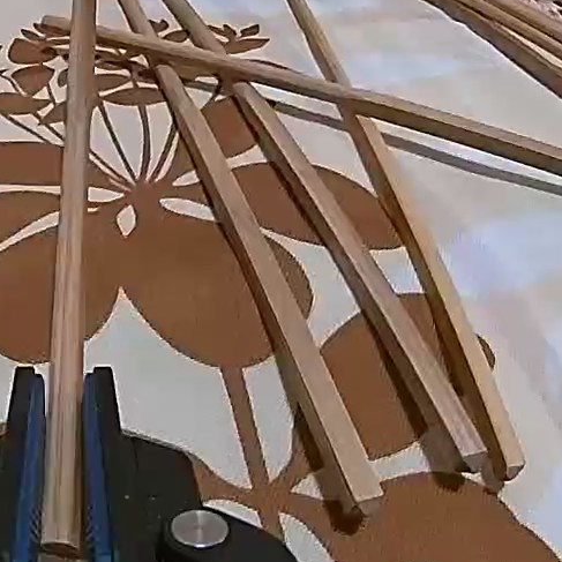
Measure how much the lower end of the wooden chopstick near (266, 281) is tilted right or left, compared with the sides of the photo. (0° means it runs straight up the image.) Right by 24 deg
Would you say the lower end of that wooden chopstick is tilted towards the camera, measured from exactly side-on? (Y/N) Y
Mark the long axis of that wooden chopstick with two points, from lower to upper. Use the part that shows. (364, 512) and (155, 54)
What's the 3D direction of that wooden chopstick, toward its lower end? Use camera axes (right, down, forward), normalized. x=0.34, y=0.70, z=-0.63
